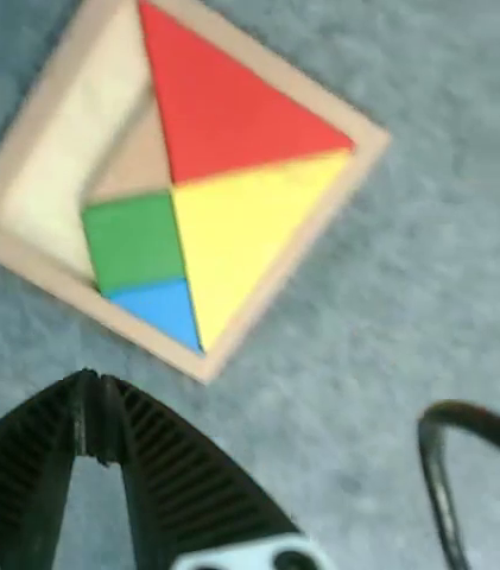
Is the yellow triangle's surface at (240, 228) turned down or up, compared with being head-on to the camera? down
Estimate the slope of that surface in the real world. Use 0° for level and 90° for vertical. 2 degrees
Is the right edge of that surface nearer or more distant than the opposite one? more distant
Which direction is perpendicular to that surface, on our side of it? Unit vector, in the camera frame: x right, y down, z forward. [0.20, 0.28, -0.94]
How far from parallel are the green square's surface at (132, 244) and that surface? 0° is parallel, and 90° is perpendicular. 1 degree
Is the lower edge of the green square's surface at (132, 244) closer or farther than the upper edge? farther
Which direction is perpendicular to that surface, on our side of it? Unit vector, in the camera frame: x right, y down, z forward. [0.19, 0.27, -0.94]
